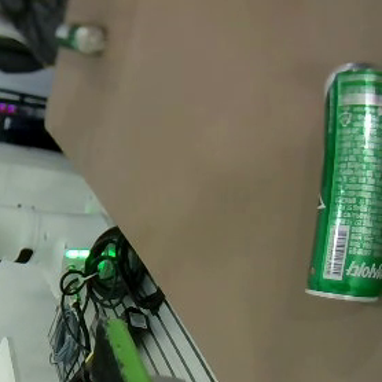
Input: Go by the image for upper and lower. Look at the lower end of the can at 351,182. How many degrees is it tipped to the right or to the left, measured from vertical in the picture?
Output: 3° left
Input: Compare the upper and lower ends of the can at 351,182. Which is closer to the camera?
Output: Lower
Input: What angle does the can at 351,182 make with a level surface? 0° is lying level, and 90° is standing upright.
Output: 0°
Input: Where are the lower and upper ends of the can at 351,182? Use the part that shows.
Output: 338,298 and 350,65
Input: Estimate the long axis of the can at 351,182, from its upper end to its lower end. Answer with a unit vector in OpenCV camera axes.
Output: x=-0.11, y=0.99, z=-0.12
